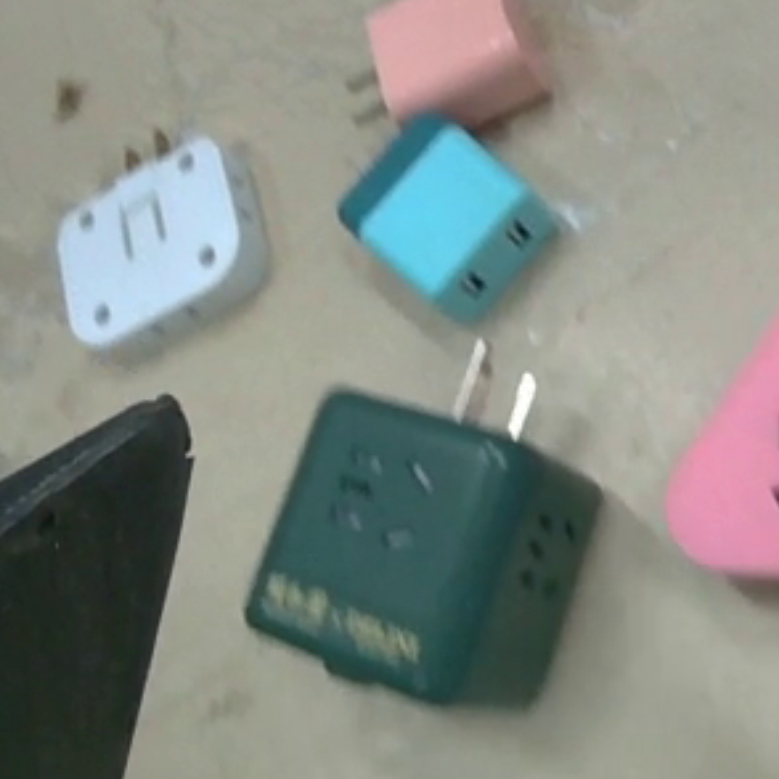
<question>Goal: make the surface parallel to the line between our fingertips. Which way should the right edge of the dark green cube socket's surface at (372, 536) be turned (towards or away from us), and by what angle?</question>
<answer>turn it away from us by 19 degrees</answer>
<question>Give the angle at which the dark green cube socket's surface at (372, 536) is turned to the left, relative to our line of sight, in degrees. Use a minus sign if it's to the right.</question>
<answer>27</answer>
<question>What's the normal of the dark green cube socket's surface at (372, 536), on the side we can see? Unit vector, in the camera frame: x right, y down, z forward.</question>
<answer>[-0.44, -0.29, -0.85]</answer>
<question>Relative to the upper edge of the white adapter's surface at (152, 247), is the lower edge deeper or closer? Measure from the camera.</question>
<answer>closer</answer>
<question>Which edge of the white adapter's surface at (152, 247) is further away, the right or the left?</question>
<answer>the left edge</answer>
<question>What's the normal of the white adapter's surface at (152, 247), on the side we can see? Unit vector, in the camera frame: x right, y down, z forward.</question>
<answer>[-0.47, -0.32, -0.82]</answer>
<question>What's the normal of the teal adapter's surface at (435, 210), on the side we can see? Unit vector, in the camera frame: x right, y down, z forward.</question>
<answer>[-0.43, -0.25, -0.87]</answer>
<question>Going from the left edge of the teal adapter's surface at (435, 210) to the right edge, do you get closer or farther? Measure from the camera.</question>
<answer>closer</answer>
